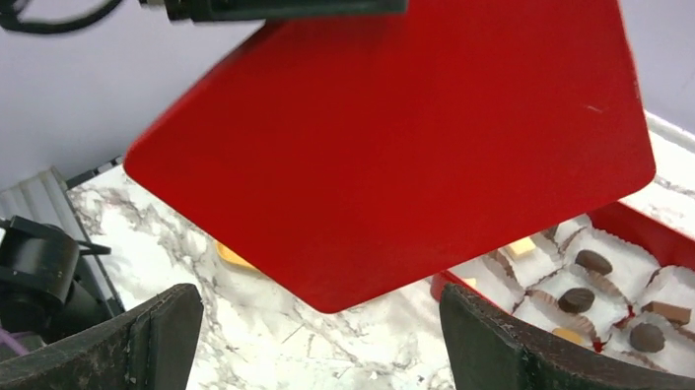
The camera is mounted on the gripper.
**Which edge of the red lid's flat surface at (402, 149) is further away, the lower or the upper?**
The lower edge.

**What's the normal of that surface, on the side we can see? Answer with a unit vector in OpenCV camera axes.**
(0.06, 0.65, -0.76)

